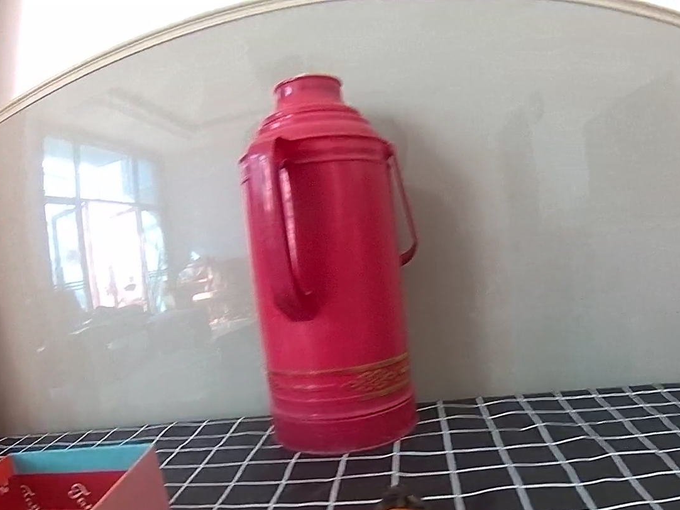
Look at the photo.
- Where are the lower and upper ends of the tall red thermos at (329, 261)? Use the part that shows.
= (349, 453) and (312, 73)
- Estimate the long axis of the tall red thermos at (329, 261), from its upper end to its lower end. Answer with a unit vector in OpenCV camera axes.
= (0.09, 1.00, 0.02)
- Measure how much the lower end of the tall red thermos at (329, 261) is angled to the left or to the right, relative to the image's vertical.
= 5° to the right
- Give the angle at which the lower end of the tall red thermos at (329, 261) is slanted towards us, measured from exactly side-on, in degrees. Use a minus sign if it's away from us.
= -2
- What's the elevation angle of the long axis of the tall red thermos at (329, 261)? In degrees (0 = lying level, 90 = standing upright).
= 88°
